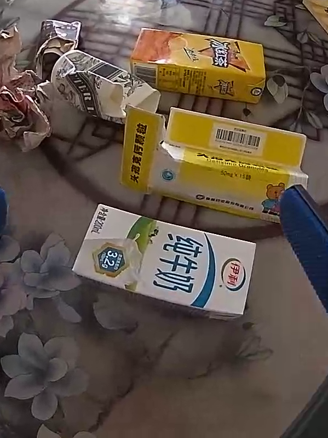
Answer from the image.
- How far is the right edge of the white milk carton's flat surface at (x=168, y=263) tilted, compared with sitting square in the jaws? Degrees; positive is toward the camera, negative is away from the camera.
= 0
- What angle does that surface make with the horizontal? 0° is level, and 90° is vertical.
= 1°
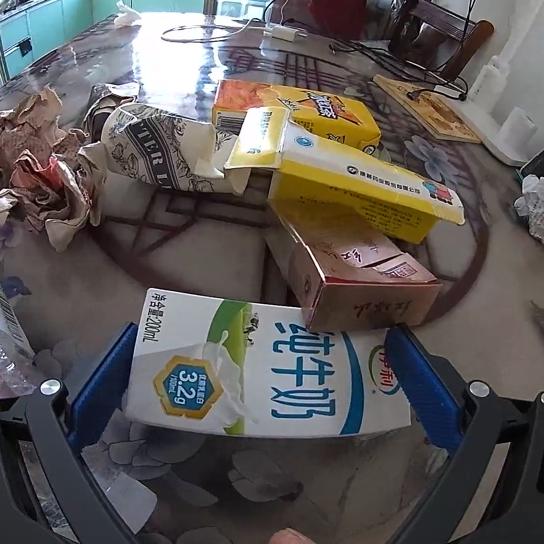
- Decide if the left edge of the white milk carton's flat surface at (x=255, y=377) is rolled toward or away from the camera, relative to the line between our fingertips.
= toward the camera
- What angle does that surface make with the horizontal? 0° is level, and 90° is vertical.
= 2°
